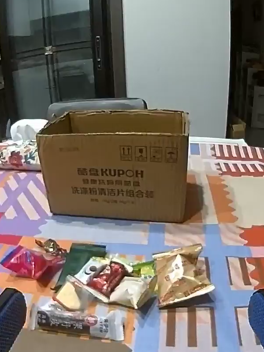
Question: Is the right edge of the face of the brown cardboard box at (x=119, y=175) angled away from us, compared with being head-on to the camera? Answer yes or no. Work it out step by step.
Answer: Normal (right, down, forward): (-0.17, 0.47, -0.86)
Result: No

